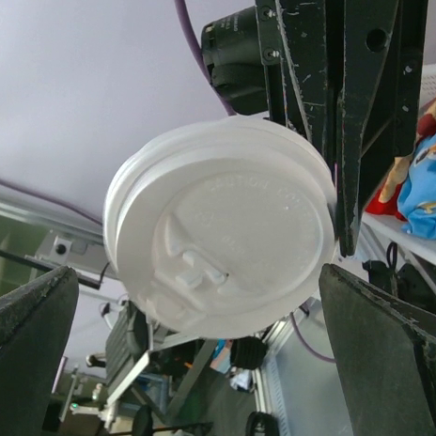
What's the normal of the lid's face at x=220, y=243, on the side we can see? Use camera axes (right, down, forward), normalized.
x=0.09, y=0.45, z=-0.89
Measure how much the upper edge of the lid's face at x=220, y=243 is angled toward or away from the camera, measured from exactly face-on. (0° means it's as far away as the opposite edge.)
30° toward the camera.
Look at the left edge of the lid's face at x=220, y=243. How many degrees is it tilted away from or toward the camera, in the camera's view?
6° toward the camera.
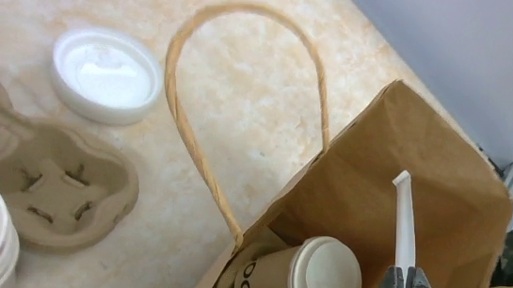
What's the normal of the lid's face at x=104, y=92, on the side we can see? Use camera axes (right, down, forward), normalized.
x=0.45, y=-0.41, z=-0.79
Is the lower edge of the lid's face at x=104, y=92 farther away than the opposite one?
Nope.
